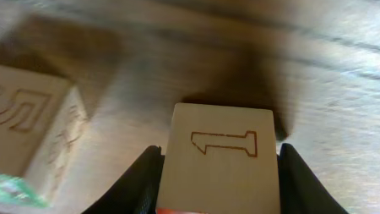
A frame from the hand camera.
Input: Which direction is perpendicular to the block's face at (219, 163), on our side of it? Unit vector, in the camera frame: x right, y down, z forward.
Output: [-0.04, -0.44, -0.90]
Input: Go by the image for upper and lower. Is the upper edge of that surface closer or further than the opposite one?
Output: Further.
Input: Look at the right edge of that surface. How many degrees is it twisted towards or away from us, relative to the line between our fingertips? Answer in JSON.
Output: {"direction": "none", "degrees": 0}
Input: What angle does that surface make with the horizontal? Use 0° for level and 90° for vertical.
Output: 82 degrees.
